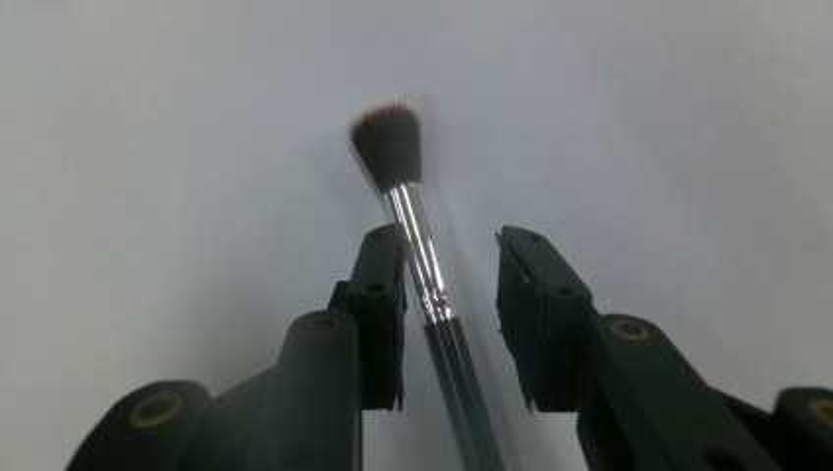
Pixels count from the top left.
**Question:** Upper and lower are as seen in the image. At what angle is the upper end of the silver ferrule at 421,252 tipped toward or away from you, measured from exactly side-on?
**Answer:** 7° away

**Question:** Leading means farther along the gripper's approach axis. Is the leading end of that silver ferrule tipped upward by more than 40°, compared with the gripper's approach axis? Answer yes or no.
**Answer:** yes

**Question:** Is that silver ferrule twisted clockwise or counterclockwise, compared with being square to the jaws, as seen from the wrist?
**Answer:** CCW

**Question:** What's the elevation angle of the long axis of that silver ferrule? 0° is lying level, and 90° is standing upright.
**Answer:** 1°

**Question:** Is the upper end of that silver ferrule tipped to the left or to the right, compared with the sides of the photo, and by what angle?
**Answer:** 14° left

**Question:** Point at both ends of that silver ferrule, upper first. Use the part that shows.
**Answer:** 403,183 and 439,322

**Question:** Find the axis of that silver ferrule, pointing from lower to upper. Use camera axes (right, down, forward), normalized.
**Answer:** x=-0.24, y=-0.96, z=0.17

